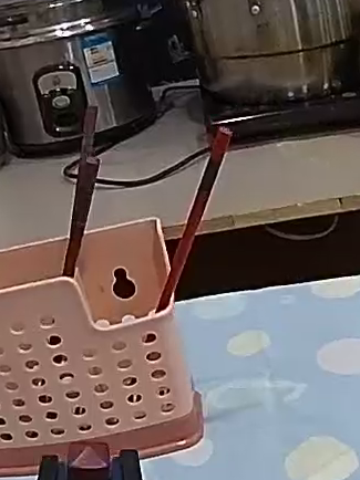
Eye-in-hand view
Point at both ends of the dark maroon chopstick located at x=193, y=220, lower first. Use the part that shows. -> x=159, y=313 and x=226, y=127
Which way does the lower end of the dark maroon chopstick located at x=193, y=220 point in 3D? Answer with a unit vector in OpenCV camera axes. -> [-0.30, 0.84, 0.46]
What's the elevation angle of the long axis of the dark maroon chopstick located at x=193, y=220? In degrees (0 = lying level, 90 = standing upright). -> 61°
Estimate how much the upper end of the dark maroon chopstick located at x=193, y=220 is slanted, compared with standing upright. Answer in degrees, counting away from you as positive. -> -6
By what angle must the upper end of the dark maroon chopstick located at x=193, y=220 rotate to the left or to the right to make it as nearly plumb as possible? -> turn it to the left by 29°
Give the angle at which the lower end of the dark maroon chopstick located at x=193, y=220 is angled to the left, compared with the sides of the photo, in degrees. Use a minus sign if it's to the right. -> 20
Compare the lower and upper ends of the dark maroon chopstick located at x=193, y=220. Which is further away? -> the lower end
